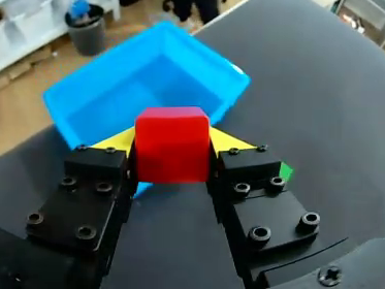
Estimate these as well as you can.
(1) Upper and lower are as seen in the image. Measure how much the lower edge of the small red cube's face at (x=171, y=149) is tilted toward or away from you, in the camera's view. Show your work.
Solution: Normal (right, down, forward): [0.05, 0.30, -0.95]
Result: away from me by 19 degrees
